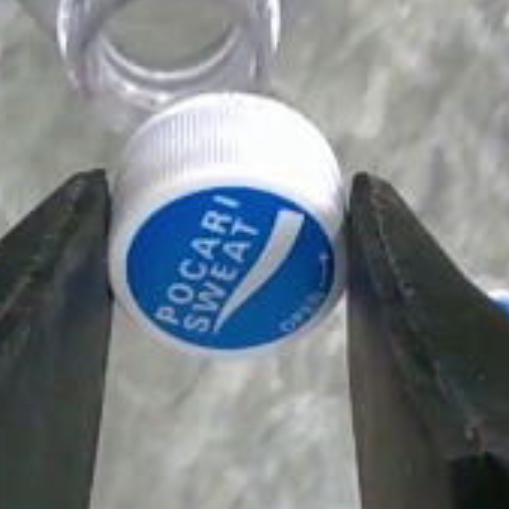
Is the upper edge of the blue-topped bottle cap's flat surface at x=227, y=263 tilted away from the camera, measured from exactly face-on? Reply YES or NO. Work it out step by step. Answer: Normal (right, down, forward): [0.01, 0.65, -0.76]
Result: NO
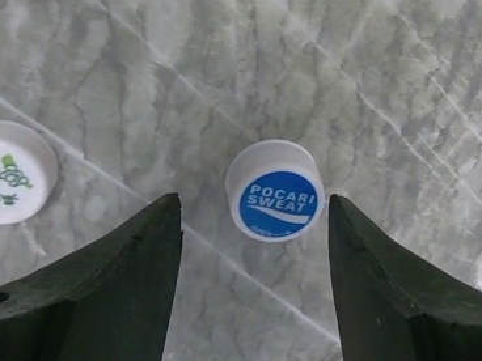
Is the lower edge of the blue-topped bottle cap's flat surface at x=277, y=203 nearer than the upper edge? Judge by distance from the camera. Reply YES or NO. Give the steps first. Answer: Normal (right, down, forward): [0.08, 0.52, -0.85]
Result: NO
